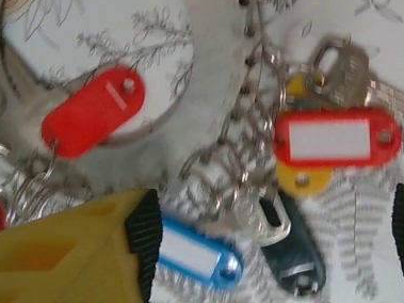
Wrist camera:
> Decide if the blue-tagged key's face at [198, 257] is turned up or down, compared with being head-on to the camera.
down
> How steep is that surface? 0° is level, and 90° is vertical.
3°
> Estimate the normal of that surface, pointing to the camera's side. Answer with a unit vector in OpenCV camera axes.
x=-0.27, y=0.39, z=-0.88
